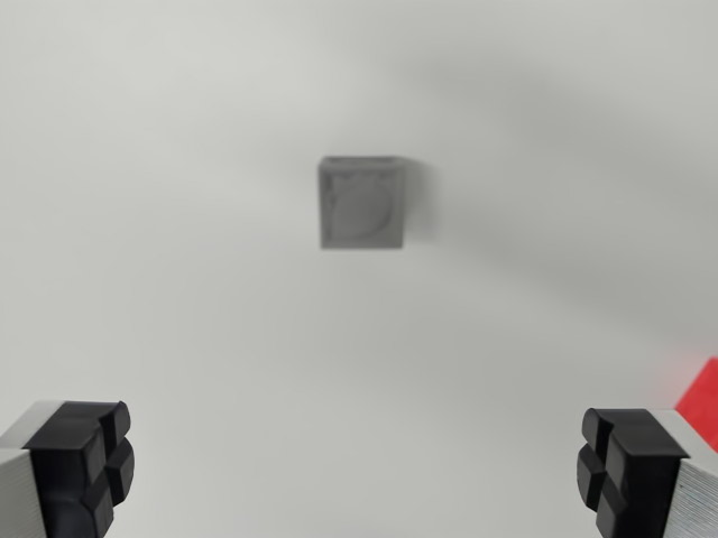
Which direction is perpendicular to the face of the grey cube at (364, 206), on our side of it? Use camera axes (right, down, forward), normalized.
[0.00, 0.24, -0.97]
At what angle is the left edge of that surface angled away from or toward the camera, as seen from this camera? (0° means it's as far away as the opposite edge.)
Toward by 1 degree
